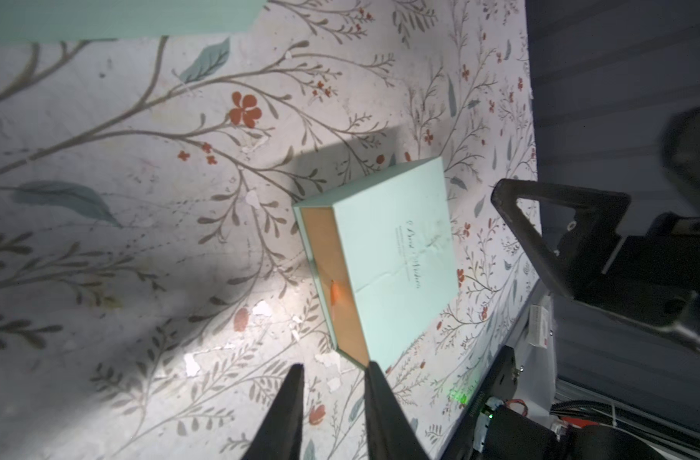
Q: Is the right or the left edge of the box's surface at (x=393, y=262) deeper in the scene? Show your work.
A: Normal (right, down, forward): [0.63, 0.06, -0.78]
Result: right
